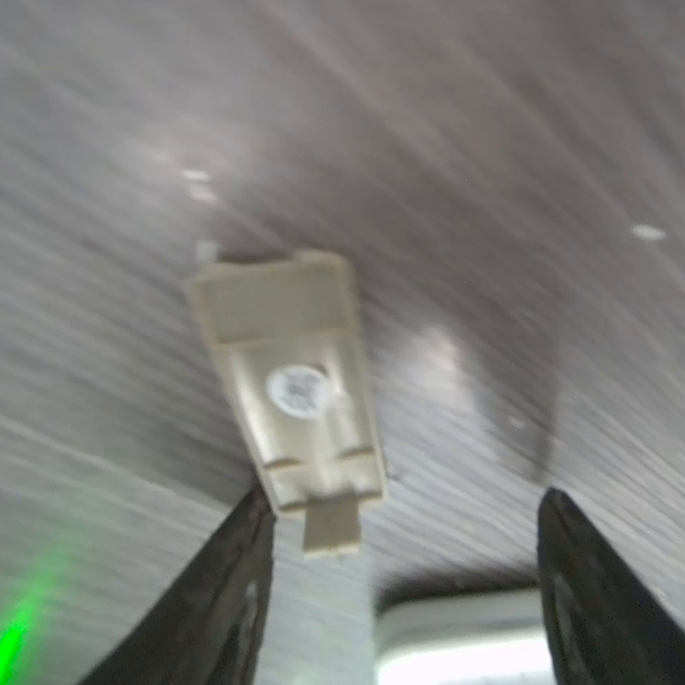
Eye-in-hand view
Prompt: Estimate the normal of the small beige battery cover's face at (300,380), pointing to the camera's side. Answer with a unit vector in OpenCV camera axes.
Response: x=-0.03, y=0.59, z=-0.81

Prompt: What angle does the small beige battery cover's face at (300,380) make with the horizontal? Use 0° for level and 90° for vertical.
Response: 3°

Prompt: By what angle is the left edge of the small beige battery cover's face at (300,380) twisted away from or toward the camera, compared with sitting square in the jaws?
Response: toward by 4°

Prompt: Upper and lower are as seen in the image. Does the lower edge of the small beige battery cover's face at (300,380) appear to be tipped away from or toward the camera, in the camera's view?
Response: away

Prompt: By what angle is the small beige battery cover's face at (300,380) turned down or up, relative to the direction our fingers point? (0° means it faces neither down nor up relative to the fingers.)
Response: 0°

